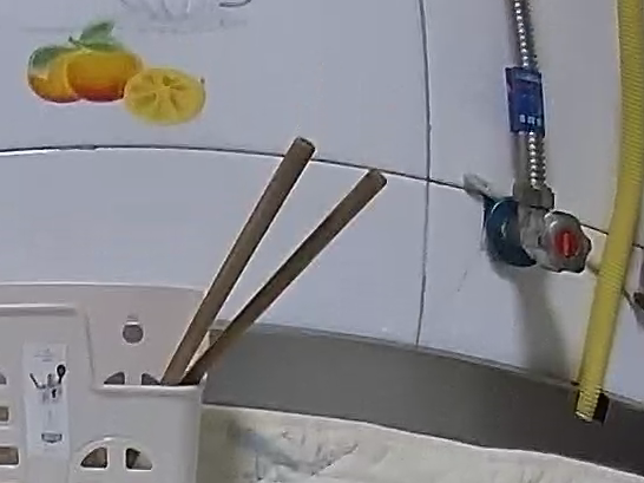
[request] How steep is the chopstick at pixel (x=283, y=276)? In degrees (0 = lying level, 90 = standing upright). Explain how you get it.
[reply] Ends: upper (x=382, y=173); lower (x=184, y=384)
Axis, lower to upper (right, down, forward): [0.66, -0.71, -0.25]
Up: [0.09, -1.00, -0.04]
Result: 51 degrees.
